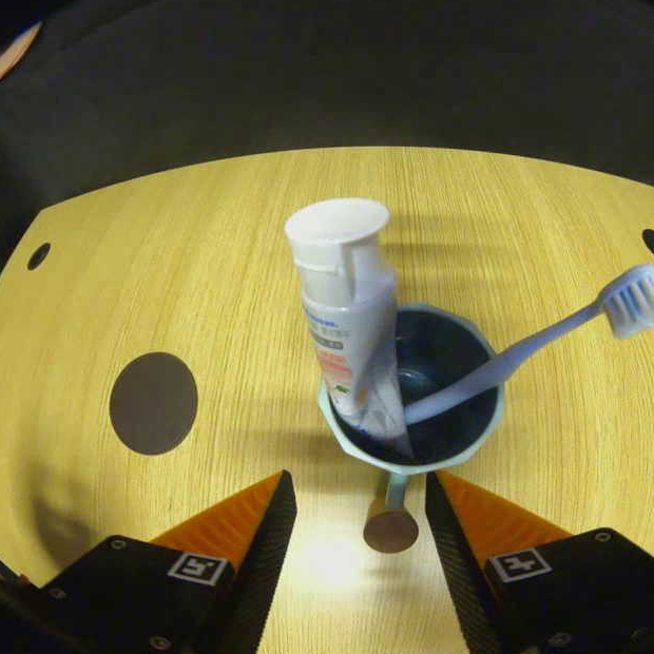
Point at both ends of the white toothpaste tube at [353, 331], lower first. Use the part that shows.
[372, 463] and [334, 199]
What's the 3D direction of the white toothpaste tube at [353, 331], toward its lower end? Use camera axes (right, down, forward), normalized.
x=0.15, y=0.79, z=0.60
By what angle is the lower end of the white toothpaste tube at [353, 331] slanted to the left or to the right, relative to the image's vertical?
Right by 8°.
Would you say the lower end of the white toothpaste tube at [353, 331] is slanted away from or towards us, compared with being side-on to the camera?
Away.
